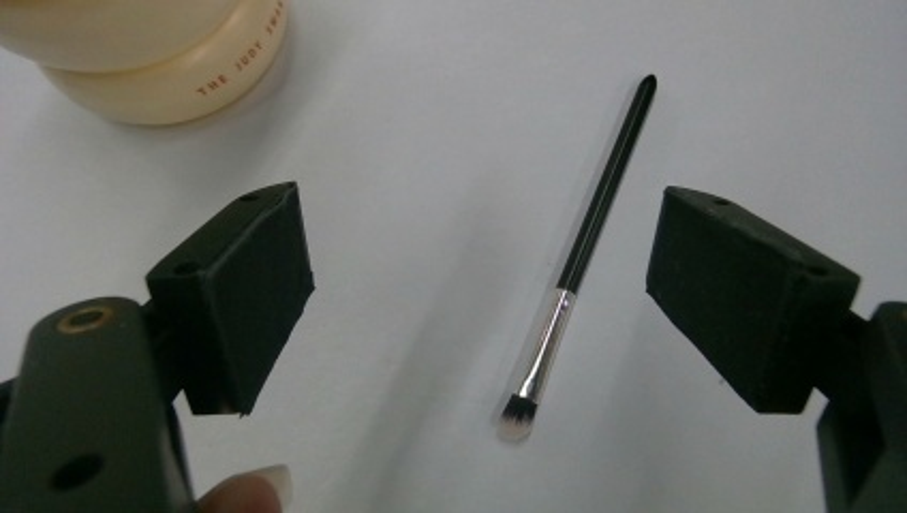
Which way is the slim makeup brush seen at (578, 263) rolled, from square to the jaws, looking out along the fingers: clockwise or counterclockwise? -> clockwise
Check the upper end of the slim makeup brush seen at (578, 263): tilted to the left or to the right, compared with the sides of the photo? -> to the right
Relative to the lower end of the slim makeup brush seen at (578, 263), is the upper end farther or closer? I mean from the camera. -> farther
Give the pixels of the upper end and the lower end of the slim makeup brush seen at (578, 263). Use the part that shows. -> (650, 75) and (509, 440)
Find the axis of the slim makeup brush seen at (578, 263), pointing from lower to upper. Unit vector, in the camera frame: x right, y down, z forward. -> x=0.41, y=-0.88, z=0.26
